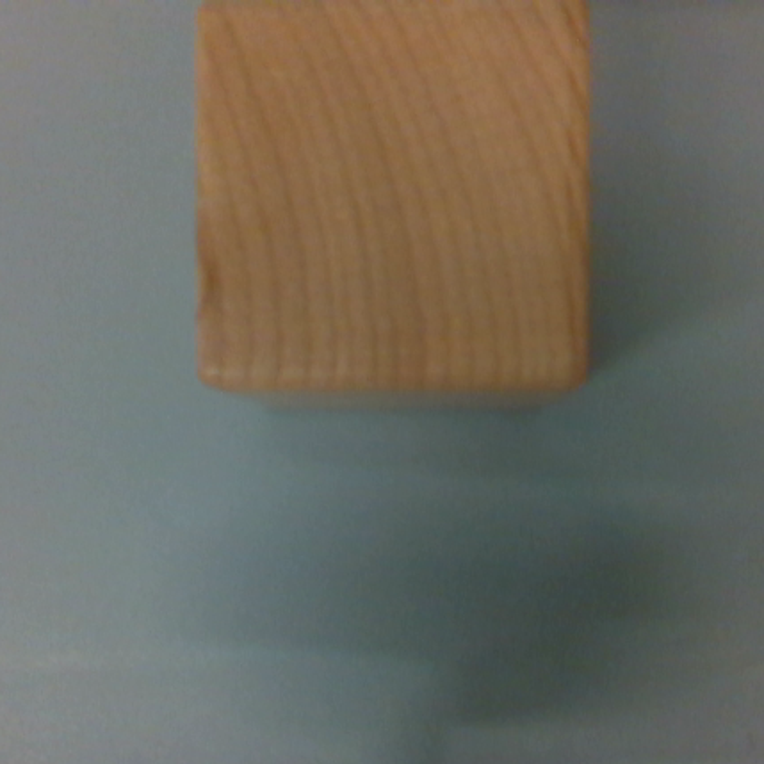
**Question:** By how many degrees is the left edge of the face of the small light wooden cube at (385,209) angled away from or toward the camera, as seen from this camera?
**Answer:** Away by 1 degree.

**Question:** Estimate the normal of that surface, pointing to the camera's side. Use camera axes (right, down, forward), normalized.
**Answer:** [-0.02, -0.05, -1.00]

